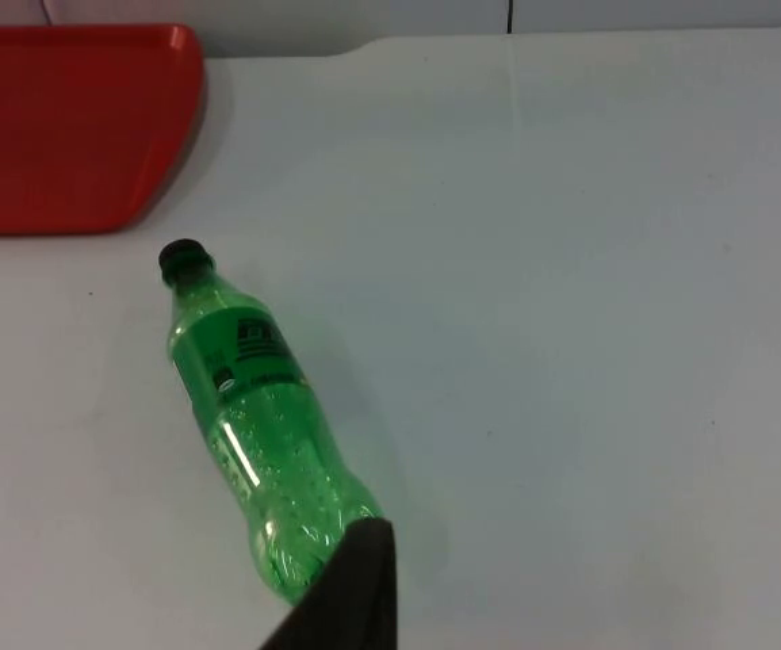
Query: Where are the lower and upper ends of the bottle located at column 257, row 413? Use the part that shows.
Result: column 332, row 585 and column 180, row 239
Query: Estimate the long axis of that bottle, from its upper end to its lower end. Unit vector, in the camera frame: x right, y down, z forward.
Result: x=0.41, y=0.67, z=-0.62
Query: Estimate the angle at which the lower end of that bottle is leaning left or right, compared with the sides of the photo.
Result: 24° right
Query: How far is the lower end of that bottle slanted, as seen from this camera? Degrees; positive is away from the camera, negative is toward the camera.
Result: -39
